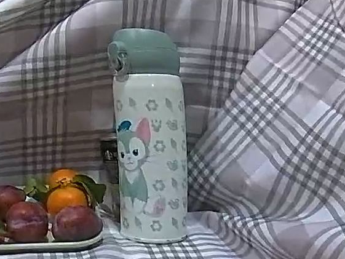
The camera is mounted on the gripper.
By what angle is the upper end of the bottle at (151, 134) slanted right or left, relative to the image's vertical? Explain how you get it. Ends: upper (143, 27); lower (151, 243)
Result: 2 deg left
